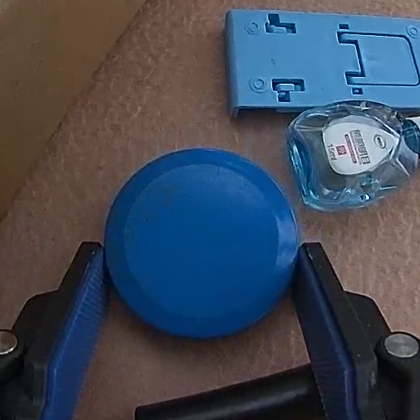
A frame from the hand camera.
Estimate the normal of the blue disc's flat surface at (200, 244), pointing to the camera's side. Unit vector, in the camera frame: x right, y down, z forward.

(0.00, -0.10, -0.99)

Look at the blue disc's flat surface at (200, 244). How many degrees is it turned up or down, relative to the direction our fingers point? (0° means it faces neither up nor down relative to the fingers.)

up by 30°

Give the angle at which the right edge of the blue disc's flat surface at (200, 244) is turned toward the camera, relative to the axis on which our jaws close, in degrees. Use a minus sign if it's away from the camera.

1

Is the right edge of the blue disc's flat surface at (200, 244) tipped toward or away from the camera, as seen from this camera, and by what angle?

toward by 1°

